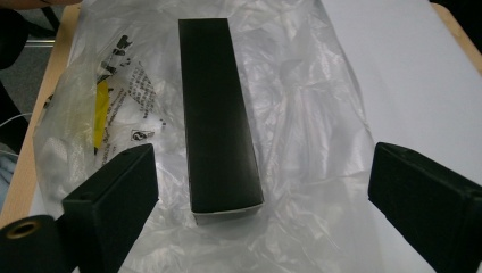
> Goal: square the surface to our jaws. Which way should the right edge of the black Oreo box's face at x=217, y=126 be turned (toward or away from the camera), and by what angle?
Turn it 5 degrees toward the camera
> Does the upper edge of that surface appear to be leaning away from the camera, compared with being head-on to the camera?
Yes
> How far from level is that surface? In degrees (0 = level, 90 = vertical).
2 degrees
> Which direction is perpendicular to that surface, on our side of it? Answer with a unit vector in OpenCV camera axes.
[0.10, -0.46, -0.89]
